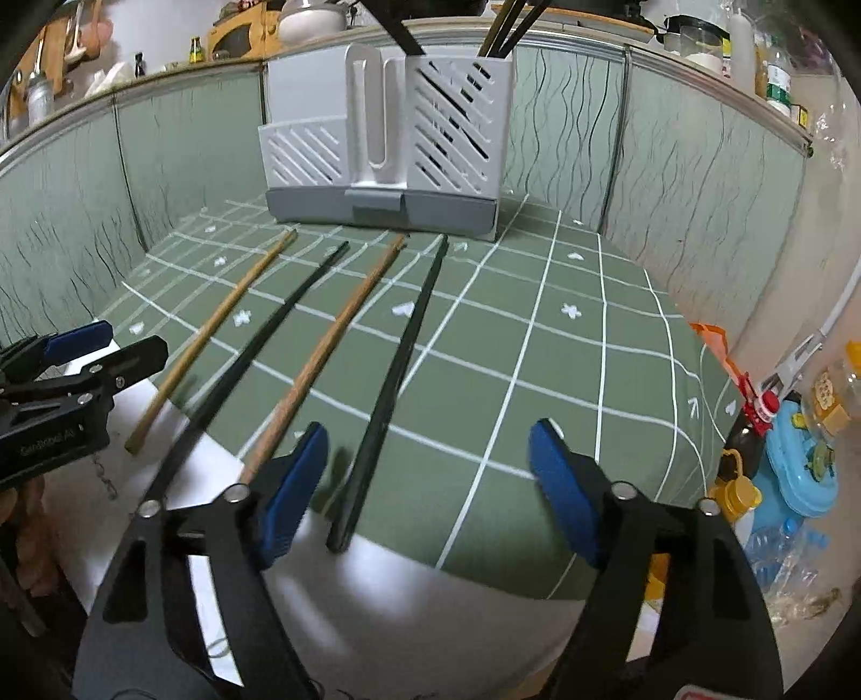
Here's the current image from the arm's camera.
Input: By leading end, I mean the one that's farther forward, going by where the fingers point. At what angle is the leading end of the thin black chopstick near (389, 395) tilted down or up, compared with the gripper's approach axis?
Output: Up by 29°
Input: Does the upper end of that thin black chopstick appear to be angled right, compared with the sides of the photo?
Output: Yes
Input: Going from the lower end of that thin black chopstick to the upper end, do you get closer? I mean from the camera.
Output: No
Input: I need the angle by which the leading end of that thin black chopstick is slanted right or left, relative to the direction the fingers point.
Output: Right by 13°
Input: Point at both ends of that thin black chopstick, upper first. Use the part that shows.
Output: (446, 236) and (335, 553)
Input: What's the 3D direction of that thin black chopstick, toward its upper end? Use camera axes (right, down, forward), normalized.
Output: [0.19, -0.69, 0.70]
